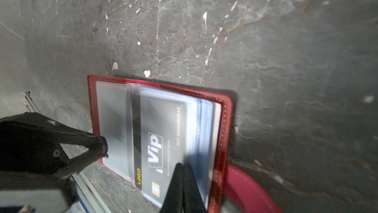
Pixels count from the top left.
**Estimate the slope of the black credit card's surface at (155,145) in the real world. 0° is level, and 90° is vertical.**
3°

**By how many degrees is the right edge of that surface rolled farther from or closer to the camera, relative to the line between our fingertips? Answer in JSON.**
{"direction": "closer", "degrees": 31}

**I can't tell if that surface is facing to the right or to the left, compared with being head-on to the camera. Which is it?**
left

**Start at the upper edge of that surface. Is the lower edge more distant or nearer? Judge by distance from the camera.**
more distant

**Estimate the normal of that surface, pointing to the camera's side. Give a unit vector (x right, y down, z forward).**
(-0.48, 0.21, -0.85)

